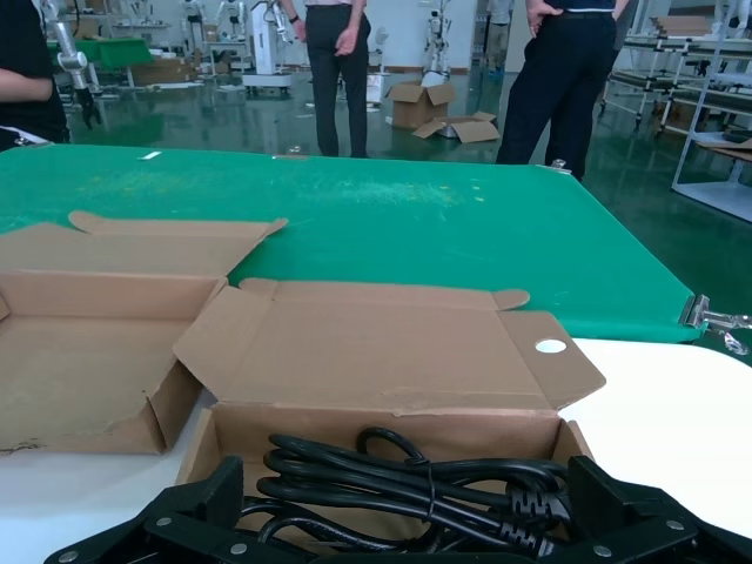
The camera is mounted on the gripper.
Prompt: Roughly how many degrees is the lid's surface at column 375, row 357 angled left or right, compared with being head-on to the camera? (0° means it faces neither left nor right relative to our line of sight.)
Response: 4° right

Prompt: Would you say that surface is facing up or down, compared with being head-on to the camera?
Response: up

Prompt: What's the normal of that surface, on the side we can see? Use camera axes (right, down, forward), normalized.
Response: [0.04, -0.92, -0.39]

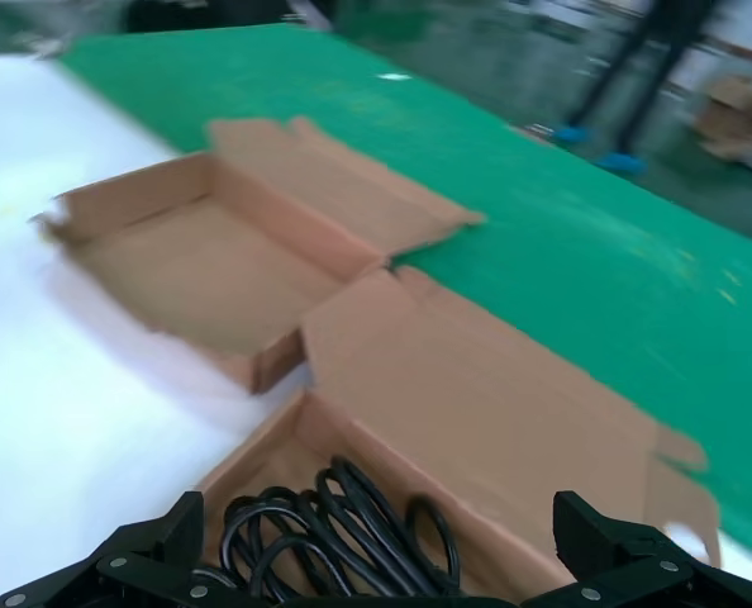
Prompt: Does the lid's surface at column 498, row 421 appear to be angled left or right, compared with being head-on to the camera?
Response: right

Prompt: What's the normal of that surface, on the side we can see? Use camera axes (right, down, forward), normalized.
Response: [0.32, -0.76, -0.56]

